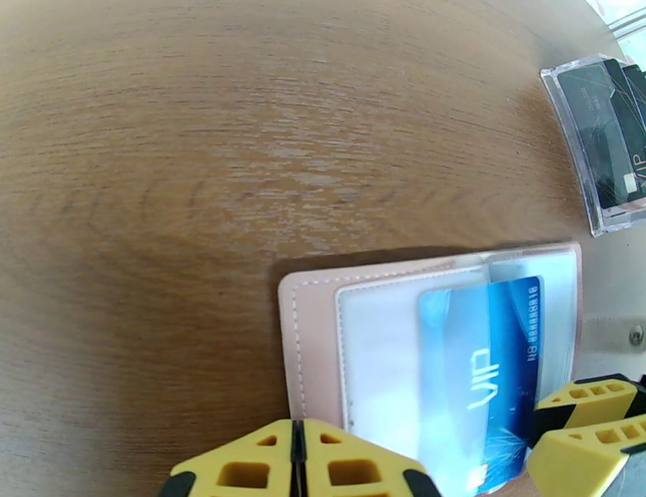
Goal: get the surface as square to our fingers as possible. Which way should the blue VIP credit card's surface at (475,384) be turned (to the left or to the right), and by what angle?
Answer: Turn it left by 3 degrees
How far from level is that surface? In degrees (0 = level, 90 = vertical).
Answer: 14 degrees
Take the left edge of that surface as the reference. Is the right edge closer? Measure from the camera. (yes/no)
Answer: No
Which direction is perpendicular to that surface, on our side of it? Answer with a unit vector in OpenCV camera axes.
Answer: x=0.10, y=-0.08, z=-0.99
